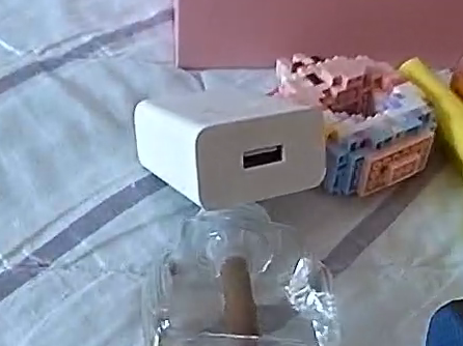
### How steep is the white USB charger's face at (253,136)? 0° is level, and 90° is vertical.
59 degrees

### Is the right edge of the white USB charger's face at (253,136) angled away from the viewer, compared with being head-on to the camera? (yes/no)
yes

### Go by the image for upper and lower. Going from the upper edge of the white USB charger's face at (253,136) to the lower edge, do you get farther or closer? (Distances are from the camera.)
farther

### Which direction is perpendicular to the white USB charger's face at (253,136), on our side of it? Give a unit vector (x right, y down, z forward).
(0.44, 0.22, -0.87)

